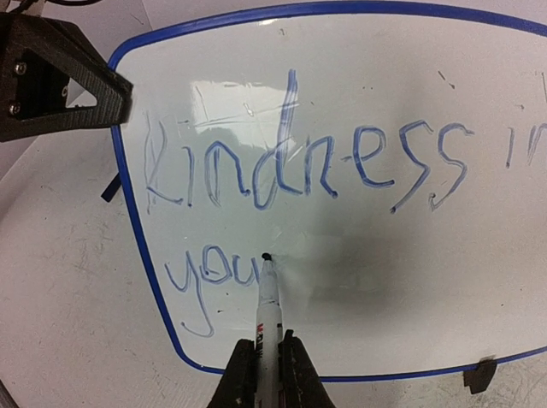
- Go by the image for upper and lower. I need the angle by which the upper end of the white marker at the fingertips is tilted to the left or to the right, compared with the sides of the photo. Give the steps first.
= Ends: upper [269, 253]; lower [268, 407]
Result: 0°
